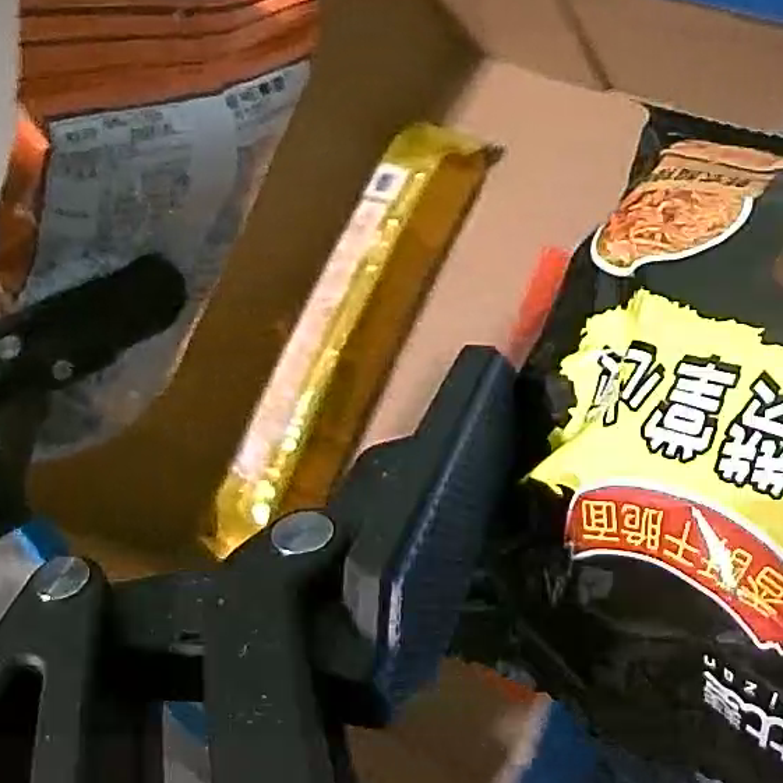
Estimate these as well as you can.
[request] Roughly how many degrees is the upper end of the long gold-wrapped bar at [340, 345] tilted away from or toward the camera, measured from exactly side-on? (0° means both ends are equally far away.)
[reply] Away from the camera by 5°
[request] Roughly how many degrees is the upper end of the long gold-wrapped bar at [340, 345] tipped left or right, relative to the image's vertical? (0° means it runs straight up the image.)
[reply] Right by 28°
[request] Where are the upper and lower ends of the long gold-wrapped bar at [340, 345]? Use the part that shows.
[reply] [463, 126] and [231, 568]
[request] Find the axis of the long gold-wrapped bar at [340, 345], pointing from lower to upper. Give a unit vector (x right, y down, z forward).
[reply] x=0.47, y=-0.88, z=0.06
